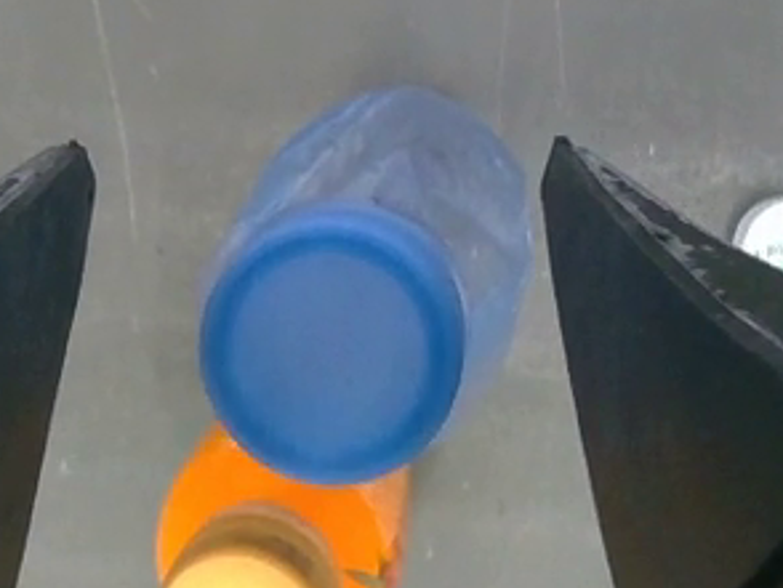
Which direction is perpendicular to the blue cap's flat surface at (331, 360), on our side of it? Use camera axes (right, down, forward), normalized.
(-0.06, 0.18, -0.98)
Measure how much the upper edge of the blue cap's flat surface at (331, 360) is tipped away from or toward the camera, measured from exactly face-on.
Toward by 14°.
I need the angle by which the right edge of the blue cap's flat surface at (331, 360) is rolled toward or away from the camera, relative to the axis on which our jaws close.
Toward by 7°.
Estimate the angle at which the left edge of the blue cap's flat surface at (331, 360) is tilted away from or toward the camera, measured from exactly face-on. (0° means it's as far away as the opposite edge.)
Away by 7°.
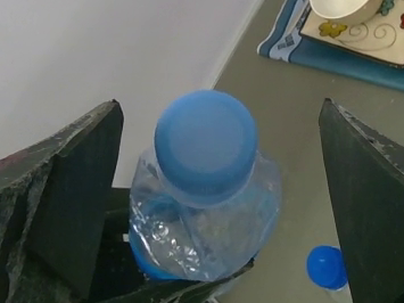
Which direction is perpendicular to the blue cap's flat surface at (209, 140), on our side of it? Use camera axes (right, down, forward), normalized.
(-0.02, -0.23, -0.97)
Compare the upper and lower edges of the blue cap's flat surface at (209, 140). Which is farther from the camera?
Upper.
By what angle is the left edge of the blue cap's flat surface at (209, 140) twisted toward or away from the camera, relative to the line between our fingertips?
Toward by 1°.
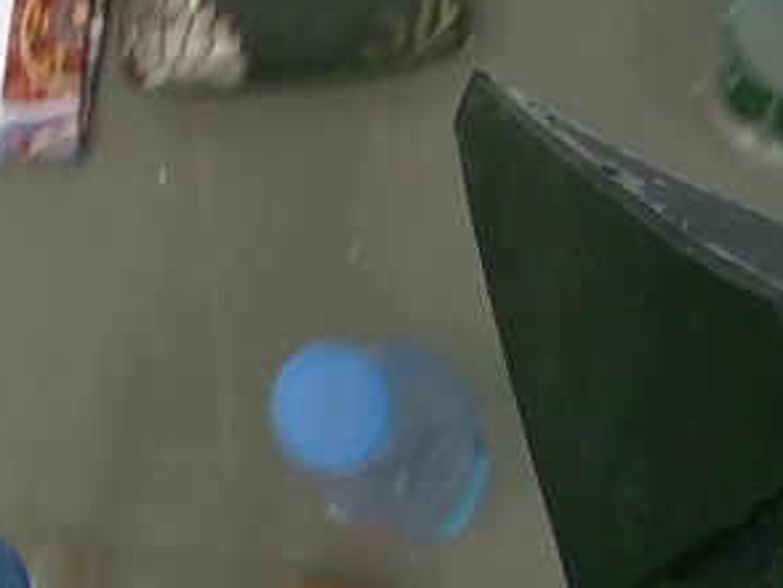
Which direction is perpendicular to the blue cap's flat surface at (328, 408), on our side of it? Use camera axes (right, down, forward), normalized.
(-0.17, -0.18, -0.97)
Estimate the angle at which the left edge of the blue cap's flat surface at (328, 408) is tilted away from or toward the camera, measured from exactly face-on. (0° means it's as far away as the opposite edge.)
Away by 13°.
